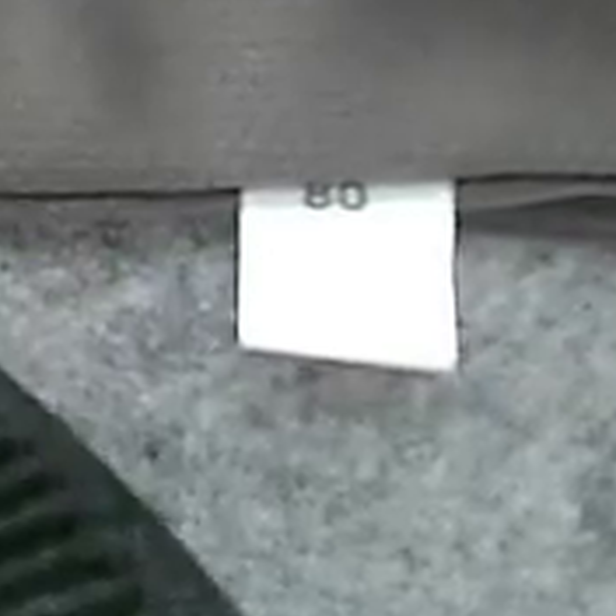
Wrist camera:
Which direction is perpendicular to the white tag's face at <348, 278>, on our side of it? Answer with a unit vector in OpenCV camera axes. x=0.25, y=0.31, z=-0.92
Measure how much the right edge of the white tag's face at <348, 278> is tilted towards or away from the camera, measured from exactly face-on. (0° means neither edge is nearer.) 16 deg away from the camera
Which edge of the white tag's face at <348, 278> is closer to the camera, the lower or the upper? the upper edge
